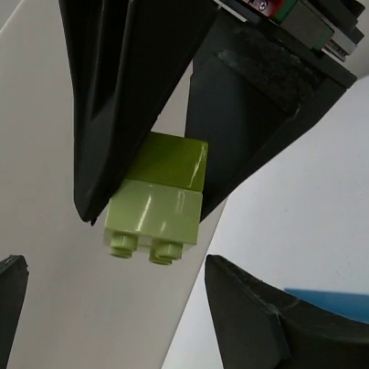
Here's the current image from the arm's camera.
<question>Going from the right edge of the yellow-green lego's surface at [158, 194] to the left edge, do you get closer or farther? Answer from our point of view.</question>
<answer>closer</answer>
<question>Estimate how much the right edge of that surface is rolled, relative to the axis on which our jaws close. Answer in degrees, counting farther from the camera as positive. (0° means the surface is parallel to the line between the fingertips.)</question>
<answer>8</answer>
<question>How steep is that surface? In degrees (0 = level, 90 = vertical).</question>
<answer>74°</answer>
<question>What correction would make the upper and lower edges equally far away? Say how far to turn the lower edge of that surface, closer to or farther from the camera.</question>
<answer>turn it 7° farther from the camera</answer>
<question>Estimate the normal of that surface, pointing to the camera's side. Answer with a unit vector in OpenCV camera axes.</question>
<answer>[0.28, -0.15, -0.95]</answer>
